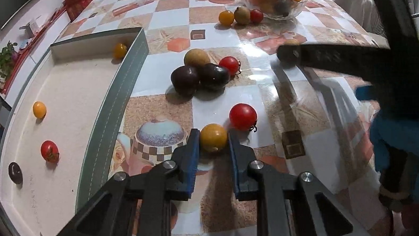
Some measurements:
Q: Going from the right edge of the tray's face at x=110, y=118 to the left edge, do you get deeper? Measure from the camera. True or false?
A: False
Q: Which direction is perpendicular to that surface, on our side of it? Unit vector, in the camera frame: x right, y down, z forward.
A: (1.00, 0.07, 0.03)
